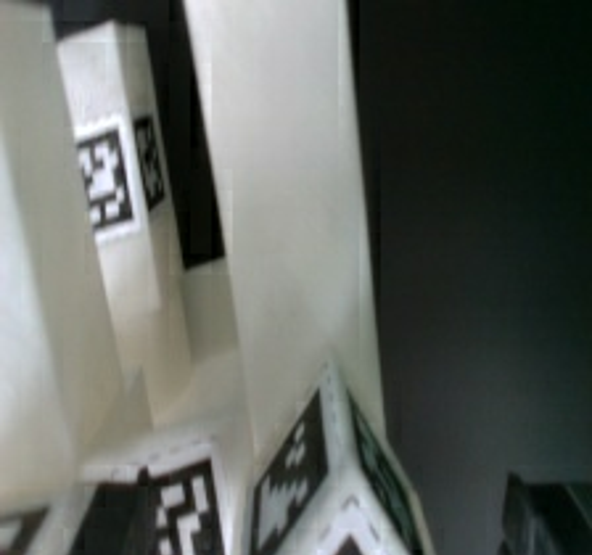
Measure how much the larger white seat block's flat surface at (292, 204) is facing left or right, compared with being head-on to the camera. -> 0°
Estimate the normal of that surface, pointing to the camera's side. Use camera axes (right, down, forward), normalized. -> [0.01, 0.23, -0.97]
